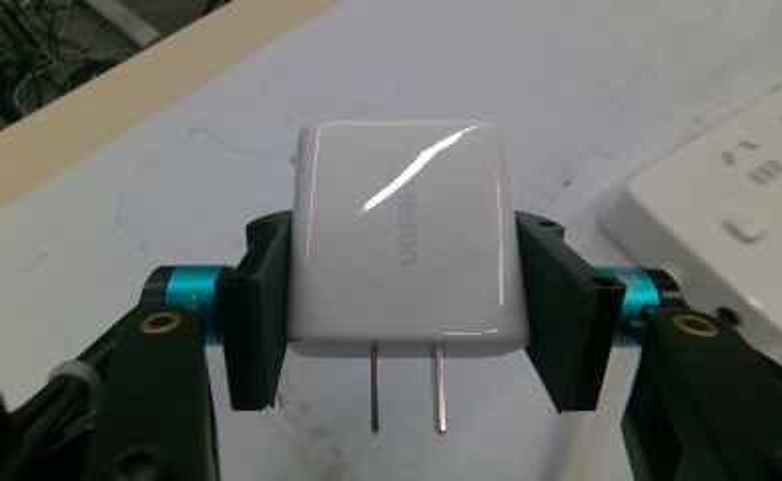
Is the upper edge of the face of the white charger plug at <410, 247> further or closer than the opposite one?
further
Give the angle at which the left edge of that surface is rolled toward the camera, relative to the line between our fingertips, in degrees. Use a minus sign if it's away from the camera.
-3
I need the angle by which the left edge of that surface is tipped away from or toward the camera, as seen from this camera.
toward the camera by 3°
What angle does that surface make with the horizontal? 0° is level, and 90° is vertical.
11°
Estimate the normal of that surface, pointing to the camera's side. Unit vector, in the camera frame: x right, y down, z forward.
x=0.01, y=-0.36, z=-0.93
